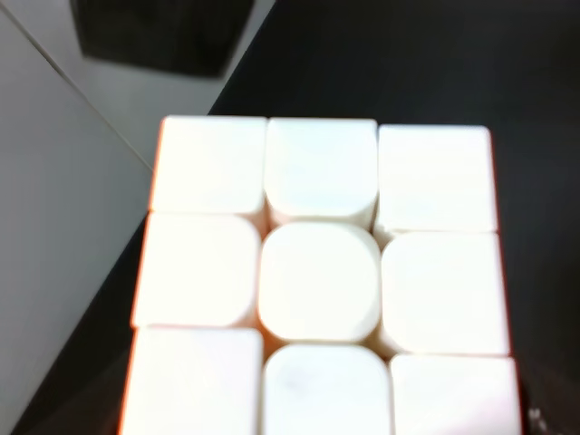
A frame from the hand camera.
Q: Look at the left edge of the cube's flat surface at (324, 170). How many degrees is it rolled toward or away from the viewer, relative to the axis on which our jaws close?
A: Away by 1°
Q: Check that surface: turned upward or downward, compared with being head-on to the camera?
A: Up
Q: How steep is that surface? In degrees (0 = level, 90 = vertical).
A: 20°
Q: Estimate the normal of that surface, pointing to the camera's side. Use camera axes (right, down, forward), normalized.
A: [-0.02, -0.45, -0.89]
